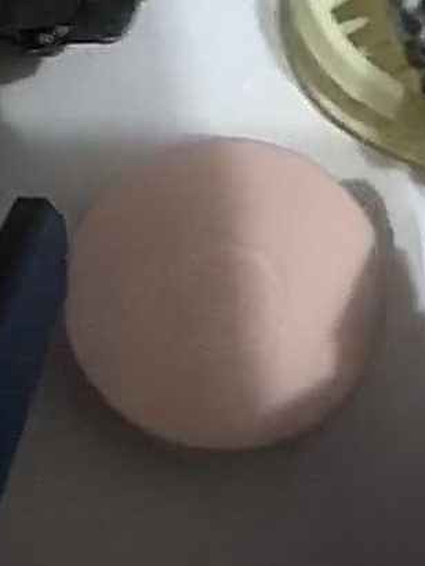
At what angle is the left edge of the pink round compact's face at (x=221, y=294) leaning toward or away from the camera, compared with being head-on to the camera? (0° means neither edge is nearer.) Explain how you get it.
Normal (right, down, forward): [-0.07, -0.19, -0.98]
Result: 4° away
